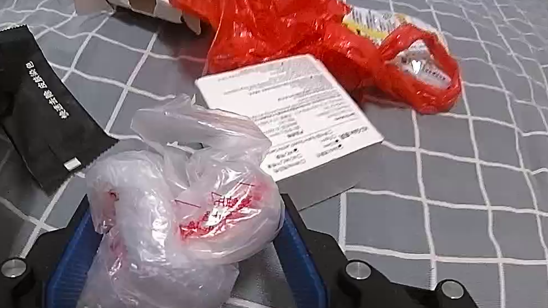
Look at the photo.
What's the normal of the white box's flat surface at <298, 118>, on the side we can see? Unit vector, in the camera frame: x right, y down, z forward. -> (0.14, -0.60, -0.79)
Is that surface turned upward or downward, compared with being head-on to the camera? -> Upward.
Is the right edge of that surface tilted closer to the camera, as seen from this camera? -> No.
